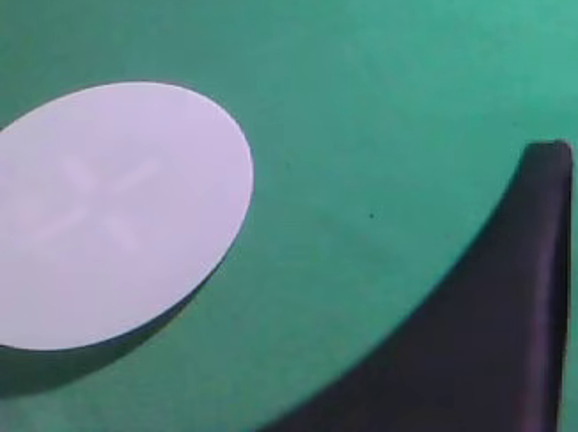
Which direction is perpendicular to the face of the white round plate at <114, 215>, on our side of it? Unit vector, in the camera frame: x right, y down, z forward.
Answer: [-0.21, -0.47, -0.86]
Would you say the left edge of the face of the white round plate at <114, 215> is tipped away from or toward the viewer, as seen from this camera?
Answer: Away.
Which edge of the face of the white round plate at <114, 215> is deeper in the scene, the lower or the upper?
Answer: The upper edge.
